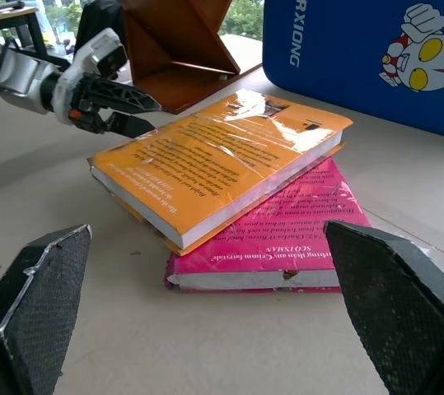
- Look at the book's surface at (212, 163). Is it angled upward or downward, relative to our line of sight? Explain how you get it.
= Normal (right, down, forward): x=-0.04, y=-0.77, z=-0.64
Result: Upward
